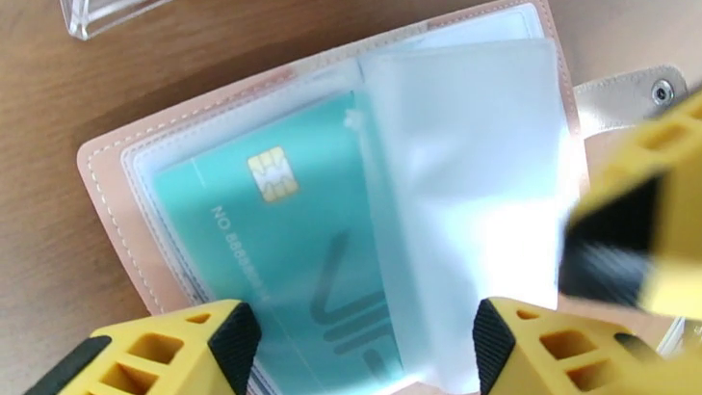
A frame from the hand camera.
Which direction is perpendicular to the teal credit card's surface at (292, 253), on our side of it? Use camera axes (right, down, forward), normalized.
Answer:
x=0.31, y=0.21, z=-0.93
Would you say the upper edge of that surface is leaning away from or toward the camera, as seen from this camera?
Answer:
toward
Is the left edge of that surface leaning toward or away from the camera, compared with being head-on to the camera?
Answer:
toward
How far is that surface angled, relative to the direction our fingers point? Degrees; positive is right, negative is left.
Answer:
22
